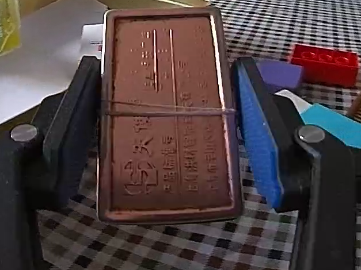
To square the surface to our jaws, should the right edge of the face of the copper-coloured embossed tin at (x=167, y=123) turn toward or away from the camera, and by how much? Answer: Turn it 2 degrees away from the camera.
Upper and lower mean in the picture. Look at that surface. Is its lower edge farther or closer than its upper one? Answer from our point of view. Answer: Closer.
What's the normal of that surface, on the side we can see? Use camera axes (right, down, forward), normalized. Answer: x=0.01, y=-0.26, z=-0.97
